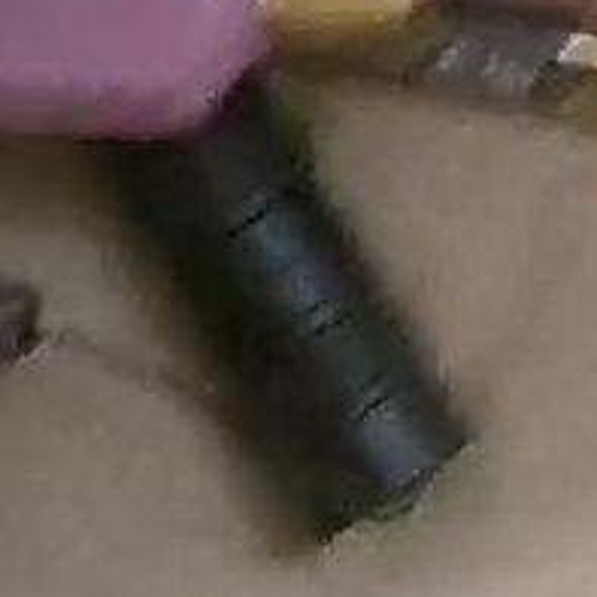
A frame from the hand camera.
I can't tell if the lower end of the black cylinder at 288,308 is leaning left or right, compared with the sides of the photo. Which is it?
Right.
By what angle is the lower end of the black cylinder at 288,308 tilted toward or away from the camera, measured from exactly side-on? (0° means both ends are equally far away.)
Away by 2 degrees.
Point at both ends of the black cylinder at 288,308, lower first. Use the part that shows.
395,513 and 172,106
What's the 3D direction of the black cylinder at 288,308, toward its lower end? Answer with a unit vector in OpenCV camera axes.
x=0.52, y=0.86, z=0.04
